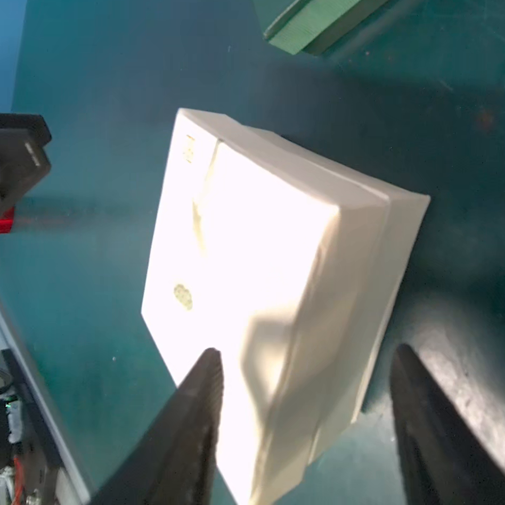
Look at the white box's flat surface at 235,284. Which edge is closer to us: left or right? the right edge
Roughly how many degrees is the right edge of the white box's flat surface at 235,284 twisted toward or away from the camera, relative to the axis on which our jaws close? 42 deg toward the camera
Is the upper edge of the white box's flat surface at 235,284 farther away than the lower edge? no
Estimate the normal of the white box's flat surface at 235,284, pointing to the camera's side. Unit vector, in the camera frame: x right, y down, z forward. (-0.76, 0.09, -0.65)
